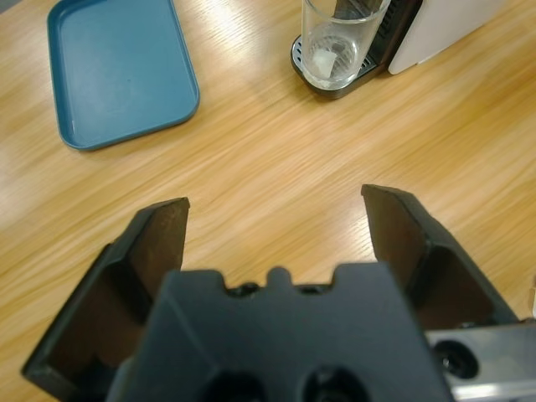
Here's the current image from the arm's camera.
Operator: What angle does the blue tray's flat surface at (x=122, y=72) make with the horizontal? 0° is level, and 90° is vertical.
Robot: 0 degrees.
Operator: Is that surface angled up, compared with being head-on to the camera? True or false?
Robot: True.
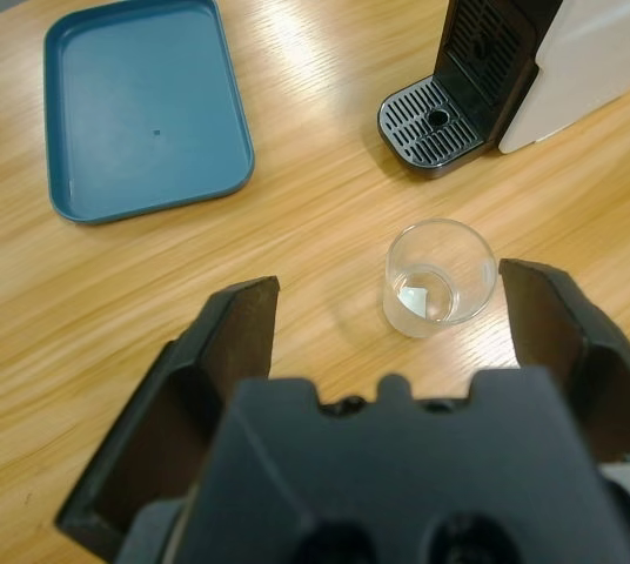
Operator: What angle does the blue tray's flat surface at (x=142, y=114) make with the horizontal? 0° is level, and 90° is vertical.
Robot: 0 degrees.
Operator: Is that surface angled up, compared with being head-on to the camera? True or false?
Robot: True.
